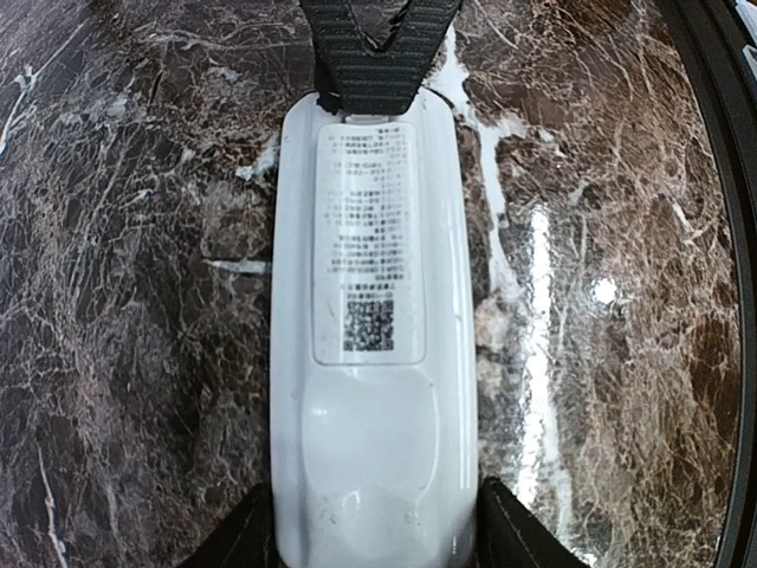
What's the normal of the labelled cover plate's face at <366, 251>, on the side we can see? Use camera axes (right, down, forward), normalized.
x=-0.07, y=-0.15, z=-0.99
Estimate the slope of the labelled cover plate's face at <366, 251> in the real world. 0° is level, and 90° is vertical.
6°.
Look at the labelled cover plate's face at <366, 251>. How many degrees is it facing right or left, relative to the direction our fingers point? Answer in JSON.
{"direction": "left", "degrees": 5}
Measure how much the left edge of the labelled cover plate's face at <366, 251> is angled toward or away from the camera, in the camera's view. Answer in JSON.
{"direction": "away", "degrees": 6}
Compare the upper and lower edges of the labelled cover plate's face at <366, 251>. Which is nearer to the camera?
Lower.
